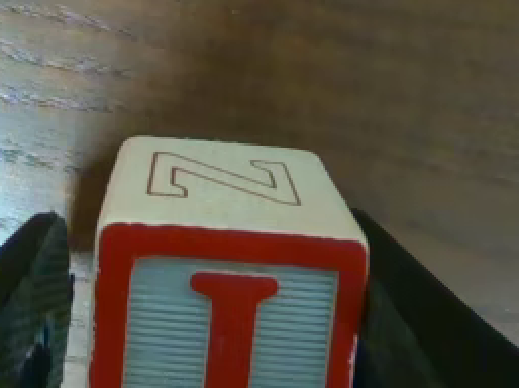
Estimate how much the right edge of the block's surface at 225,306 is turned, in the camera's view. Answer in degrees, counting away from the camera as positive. 4
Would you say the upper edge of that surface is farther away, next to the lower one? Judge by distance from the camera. no
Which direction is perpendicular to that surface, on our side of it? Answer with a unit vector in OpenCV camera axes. (0.11, 0.37, -0.92)
